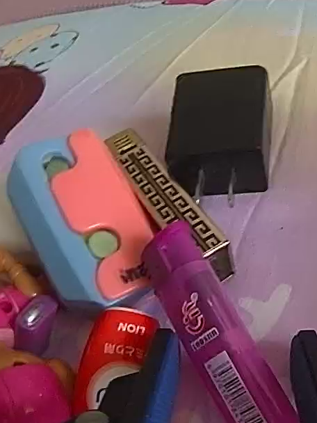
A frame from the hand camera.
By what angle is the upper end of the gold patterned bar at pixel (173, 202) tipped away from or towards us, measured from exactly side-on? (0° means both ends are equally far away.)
43 deg away
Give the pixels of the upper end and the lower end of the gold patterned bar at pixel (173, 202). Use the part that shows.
(110, 135) and (237, 269)
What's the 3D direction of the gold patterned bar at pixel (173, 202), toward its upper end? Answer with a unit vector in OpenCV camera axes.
(-0.51, -0.56, 0.66)
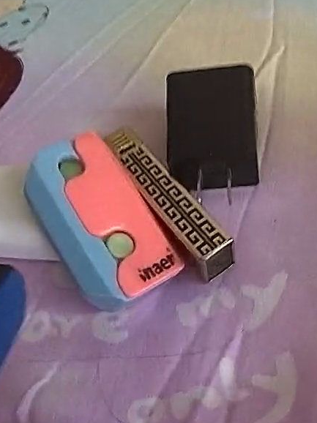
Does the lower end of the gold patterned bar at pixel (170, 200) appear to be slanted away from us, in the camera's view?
no
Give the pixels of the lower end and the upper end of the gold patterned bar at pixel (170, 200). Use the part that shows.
(227, 268) and (113, 131)
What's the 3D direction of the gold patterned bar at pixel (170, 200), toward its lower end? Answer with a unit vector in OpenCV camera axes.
(0.51, 0.65, -0.56)
